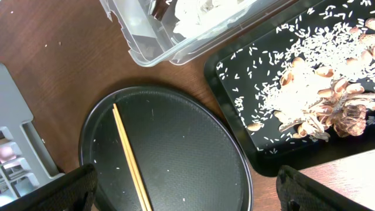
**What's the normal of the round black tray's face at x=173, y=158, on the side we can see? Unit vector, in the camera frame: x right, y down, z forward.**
x=-0.35, y=0.20, z=-0.92

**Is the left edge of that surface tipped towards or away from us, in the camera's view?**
away

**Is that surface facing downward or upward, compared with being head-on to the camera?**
down

